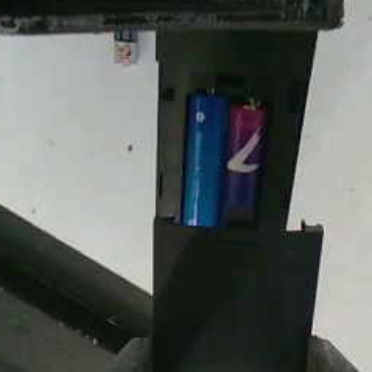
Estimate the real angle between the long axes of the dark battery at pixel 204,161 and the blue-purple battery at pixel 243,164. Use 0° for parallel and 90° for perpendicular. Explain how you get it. Ends: upper 209,94; lower 199,226
Axis, lower to upper (right, down, forward): (0.07, -0.98, -0.17)
Other ends: upper 249,103; lower 238,224
Other axis, lower to upper: (0.06, -0.98, -0.18)
Result: 1°.
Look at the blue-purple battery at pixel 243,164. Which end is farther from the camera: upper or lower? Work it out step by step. Ends: lower 238,224; upper 249,103
Axis, upper to lower (right, down, forward): (-0.06, 0.98, 0.18)
Result: Lower.
